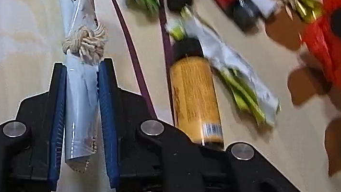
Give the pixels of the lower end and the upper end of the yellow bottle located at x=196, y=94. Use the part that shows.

x=204, y=152 and x=185, y=37

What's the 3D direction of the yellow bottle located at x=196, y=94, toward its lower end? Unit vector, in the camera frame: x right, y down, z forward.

[0.11, 0.86, -0.49]

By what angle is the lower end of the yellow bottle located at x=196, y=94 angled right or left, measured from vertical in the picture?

9 degrees right.

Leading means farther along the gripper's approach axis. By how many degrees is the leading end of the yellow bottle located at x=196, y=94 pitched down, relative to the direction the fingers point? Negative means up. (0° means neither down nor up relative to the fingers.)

-26

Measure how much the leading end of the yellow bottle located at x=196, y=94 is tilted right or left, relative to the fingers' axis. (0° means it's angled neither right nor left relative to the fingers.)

6 degrees right.

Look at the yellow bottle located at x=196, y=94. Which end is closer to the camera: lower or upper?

The lower end.

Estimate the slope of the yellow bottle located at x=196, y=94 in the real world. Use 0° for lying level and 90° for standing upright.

1 degree.

